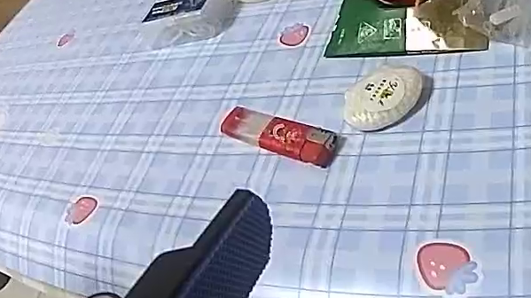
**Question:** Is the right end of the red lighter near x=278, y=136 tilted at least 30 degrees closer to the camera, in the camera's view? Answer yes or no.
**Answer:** Yes.

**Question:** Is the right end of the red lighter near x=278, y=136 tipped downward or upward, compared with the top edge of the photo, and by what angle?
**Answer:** Down by 17 degrees.

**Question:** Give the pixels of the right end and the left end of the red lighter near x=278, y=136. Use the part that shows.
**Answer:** x=336, y=153 and x=221, y=118

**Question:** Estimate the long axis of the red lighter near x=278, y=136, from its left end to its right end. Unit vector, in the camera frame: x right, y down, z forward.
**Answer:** (0.69, 0.22, -0.69)

